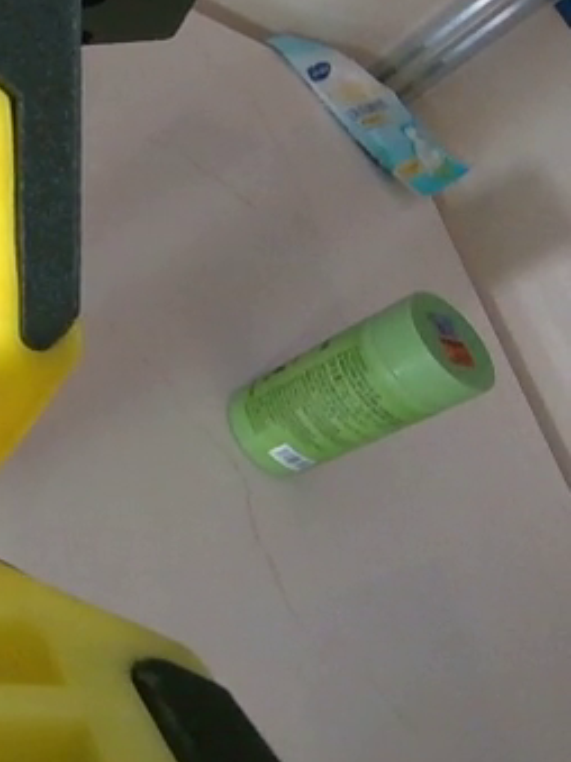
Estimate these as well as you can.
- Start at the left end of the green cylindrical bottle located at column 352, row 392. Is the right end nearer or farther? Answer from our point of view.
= Nearer
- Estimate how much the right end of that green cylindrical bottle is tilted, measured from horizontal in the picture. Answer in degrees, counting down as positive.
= -25
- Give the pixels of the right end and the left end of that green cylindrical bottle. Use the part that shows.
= column 477, row 333 and column 239, row 445
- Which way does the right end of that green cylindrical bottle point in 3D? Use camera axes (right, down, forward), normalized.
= [0.74, -0.43, -0.52]
